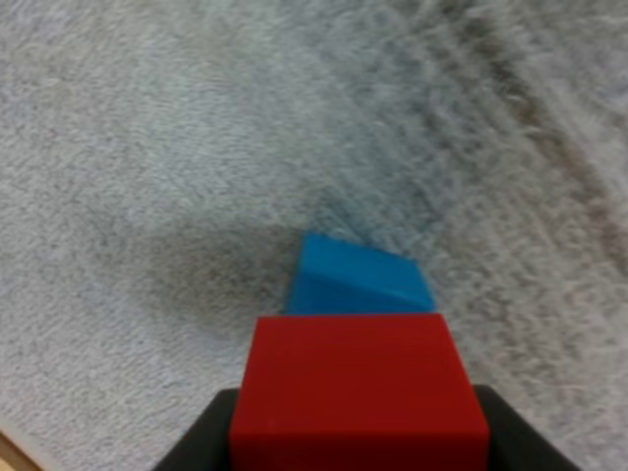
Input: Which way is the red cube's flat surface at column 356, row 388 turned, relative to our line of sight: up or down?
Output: Up.
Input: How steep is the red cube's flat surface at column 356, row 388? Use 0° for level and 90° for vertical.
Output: 84 degrees.
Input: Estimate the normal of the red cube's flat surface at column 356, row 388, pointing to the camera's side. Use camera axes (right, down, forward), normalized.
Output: (-0.03, -0.91, -0.40)
